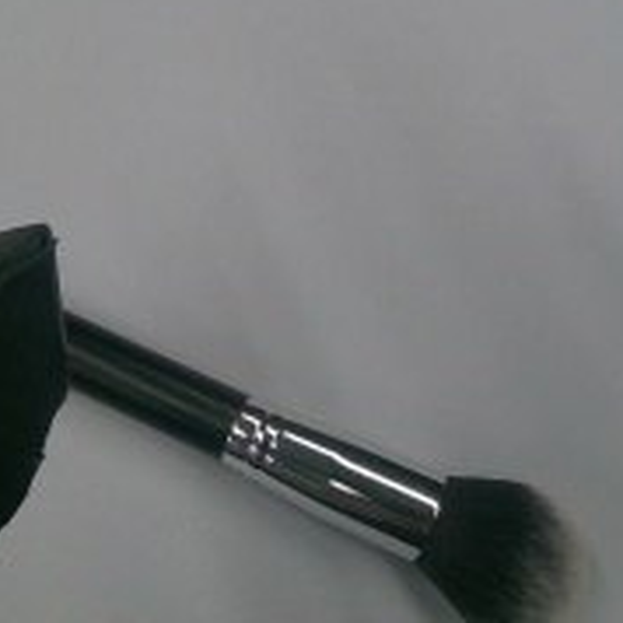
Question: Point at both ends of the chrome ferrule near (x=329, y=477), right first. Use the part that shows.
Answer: (x=432, y=526) and (x=231, y=428)

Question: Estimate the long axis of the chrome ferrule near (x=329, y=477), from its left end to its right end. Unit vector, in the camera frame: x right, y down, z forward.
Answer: x=0.90, y=0.41, z=-0.12

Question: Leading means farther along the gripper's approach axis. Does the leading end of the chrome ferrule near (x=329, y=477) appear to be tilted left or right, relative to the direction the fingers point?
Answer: Left

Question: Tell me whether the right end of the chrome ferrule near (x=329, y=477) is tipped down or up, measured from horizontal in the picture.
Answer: Down

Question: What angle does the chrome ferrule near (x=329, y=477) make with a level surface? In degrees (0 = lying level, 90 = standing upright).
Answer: 4 deg

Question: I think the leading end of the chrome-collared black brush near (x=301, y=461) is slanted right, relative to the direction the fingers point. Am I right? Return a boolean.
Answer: False

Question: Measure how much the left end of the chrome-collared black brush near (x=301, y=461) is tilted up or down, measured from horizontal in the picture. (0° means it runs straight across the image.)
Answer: Up by 25 deg

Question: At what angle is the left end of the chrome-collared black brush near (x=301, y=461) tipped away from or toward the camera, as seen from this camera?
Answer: Away by 4 deg

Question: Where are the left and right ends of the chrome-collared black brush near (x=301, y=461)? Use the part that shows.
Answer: (x=54, y=342) and (x=566, y=586)

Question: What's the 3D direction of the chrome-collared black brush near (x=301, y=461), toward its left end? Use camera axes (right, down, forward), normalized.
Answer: x=-0.91, y=-0.40, z=0.13

